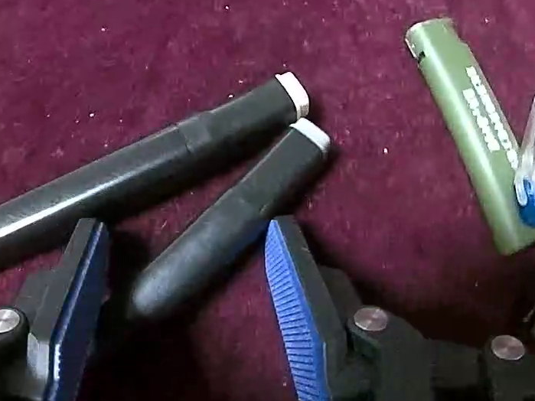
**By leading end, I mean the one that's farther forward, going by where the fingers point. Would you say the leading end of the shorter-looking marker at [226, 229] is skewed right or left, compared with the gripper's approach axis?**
Right.

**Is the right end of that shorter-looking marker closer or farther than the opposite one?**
Farther.

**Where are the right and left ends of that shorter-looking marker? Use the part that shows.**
[322, 131] and [125, 323]

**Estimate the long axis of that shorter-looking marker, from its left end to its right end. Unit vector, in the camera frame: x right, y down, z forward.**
[0.68, -0.69, 0.23]

